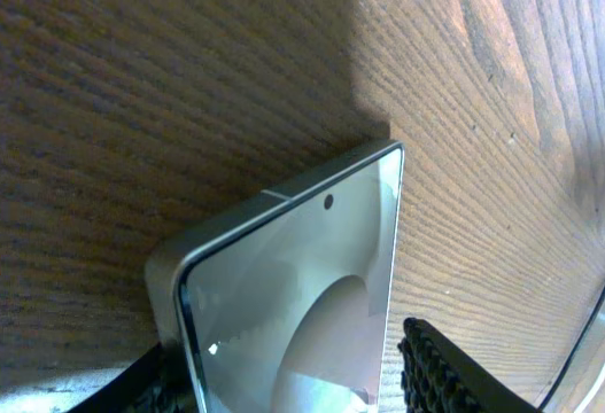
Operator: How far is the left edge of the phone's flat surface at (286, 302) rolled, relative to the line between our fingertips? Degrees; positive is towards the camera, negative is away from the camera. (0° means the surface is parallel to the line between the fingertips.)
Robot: 47
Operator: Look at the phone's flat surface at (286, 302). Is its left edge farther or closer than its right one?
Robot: closer
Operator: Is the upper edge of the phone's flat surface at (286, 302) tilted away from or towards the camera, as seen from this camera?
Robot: towards
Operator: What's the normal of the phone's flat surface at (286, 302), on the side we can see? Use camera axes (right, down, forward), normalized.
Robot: (0.71, 0.25, -0.66)
